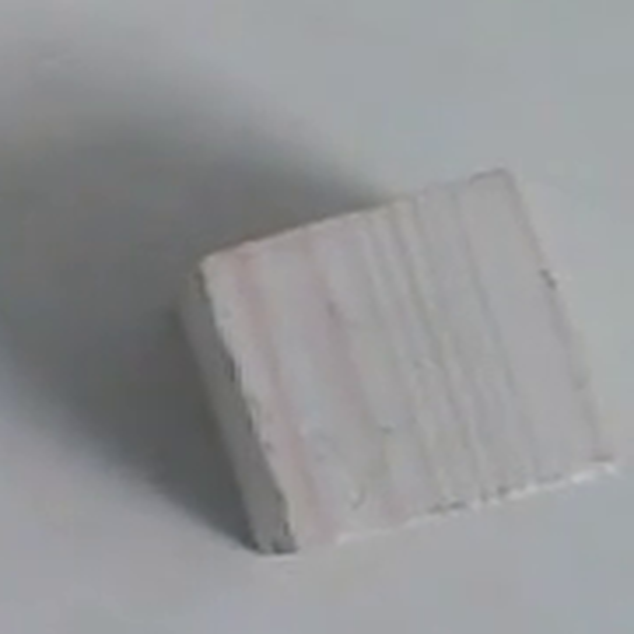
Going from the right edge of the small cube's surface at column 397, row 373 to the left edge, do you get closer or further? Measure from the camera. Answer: Closer
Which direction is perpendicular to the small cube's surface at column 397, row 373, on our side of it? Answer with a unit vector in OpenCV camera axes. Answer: x=0.11, y=-0.15, z=-0.98
